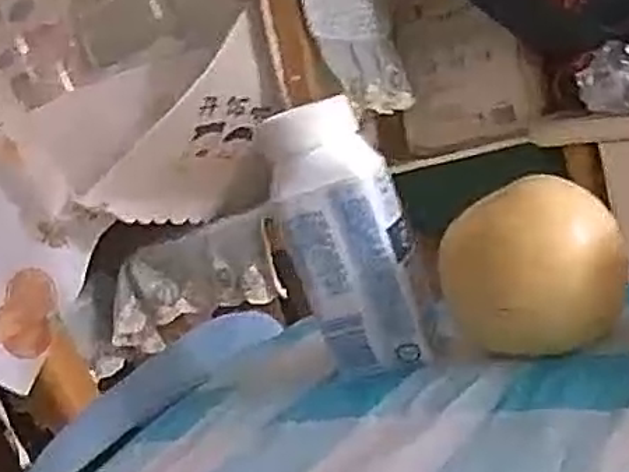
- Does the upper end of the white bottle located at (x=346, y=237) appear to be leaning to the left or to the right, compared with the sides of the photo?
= Left.
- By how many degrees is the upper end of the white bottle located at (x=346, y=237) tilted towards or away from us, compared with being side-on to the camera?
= 7° towards.
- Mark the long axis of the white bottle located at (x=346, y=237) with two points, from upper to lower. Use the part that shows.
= (x=298, y=105) and (x=393, y=372)
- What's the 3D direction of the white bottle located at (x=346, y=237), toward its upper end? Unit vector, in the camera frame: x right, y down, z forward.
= (-0.33, -0.94, -0.10)
